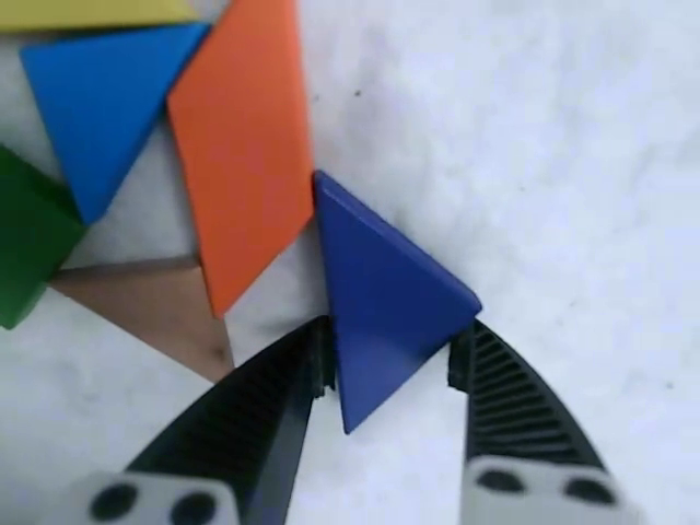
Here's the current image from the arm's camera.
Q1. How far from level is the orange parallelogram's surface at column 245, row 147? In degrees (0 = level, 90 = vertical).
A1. 3 degrees

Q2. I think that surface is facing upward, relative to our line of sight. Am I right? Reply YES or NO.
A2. NO

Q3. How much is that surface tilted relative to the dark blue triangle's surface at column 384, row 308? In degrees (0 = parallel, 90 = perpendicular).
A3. 4 degrees

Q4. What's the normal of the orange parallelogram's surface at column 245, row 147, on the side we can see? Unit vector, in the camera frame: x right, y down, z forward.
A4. (-0.05, 0.45, -0.89)

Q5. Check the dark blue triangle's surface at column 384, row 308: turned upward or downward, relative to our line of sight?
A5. down

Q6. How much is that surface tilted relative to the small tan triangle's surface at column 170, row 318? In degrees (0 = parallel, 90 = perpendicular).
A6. 2 degrees

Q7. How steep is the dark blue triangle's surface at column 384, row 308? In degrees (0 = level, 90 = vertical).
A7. 6 degrees

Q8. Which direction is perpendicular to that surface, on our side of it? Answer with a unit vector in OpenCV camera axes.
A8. (0.02, 0.48, -0.88)

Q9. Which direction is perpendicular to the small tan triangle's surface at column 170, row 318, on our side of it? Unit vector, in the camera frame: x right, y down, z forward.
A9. (0.00, 0.45, -0.89)

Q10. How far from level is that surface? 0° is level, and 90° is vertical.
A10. 4 degrees

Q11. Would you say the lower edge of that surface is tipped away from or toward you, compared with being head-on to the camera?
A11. away

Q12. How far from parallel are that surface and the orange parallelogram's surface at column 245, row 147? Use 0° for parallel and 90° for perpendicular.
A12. 3 degrees

